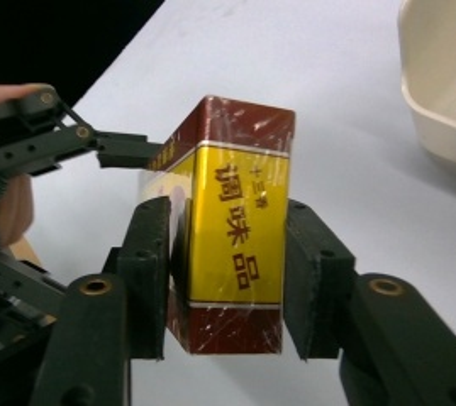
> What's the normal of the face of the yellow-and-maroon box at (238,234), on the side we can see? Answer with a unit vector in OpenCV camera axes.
[0.28, -0.05, -0.96]
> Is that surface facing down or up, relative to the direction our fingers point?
Up.
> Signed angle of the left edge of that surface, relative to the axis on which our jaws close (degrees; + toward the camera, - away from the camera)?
10
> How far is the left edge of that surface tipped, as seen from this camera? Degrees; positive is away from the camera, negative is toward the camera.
-18
